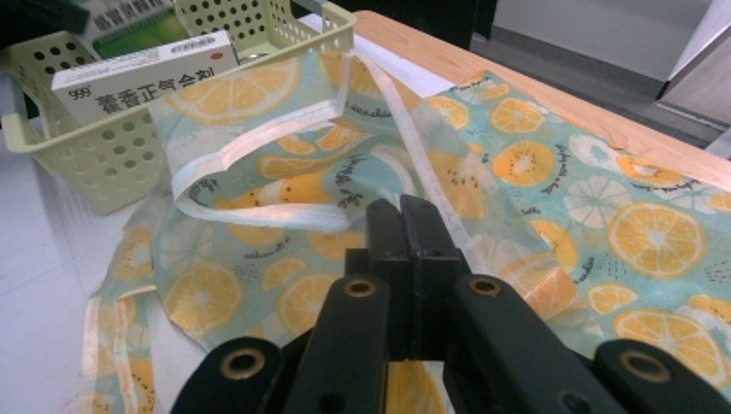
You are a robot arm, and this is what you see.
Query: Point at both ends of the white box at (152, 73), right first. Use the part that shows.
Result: (231, 48) and (61, 102)
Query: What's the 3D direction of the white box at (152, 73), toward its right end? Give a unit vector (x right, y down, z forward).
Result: [0.91, -0.38, 0.16]
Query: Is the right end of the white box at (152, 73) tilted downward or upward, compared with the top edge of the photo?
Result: Upward
